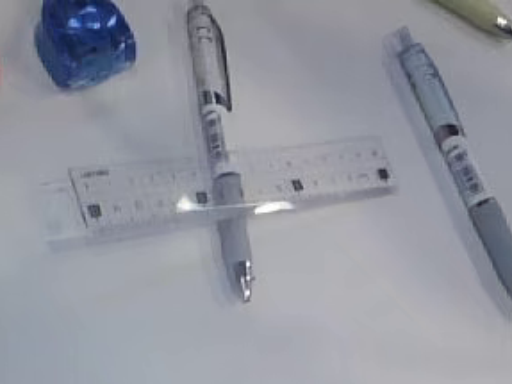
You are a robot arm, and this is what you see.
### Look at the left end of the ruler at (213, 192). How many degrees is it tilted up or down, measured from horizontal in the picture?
8 degrees down

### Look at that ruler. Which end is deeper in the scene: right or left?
right

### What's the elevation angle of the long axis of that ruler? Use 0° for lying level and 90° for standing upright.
6 degrees

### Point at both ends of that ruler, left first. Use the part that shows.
(43, 214) and (394, 166)

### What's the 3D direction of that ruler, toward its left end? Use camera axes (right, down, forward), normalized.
(-0.80, 0.09, -0.59)

